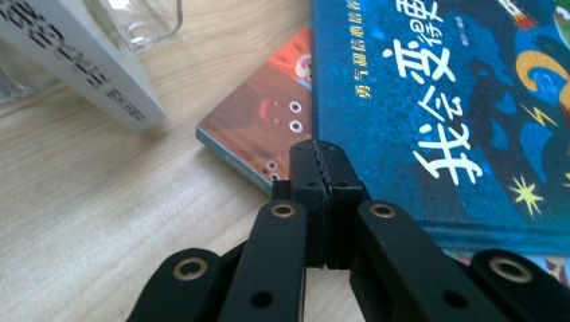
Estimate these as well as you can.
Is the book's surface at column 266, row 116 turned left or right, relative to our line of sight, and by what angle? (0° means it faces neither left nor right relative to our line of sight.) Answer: right by 12 degrees
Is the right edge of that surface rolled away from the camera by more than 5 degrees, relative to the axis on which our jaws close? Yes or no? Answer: yes
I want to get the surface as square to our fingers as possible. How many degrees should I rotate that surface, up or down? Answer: turn it down by 40 degrees
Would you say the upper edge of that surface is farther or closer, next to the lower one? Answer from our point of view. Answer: farther
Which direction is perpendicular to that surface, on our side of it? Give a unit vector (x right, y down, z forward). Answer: [0.23, -0.37, -0.90]
